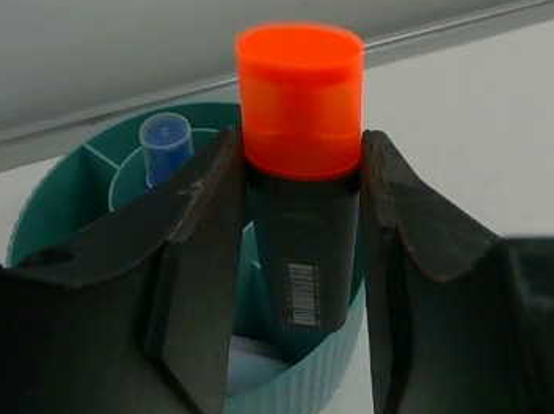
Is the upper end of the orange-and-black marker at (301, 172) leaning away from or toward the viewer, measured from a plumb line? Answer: Away.
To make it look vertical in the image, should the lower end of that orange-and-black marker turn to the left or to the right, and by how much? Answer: Turn it left by 3°.
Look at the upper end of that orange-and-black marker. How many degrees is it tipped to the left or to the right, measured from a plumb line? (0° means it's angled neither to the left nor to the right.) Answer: Left by 3°.
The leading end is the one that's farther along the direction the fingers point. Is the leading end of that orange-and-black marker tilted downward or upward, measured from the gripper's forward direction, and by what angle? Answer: Up by 69°.
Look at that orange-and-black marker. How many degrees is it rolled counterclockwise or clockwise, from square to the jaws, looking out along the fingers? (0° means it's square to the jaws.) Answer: CCW by 1°.
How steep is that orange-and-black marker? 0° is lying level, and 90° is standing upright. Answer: 79°.
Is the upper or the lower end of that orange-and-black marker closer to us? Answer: Upper.
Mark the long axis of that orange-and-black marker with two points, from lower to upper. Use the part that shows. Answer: (310, 332) and (292, 23)
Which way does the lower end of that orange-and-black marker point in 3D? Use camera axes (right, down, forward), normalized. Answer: x=0.07, y=0.75, z=0.66
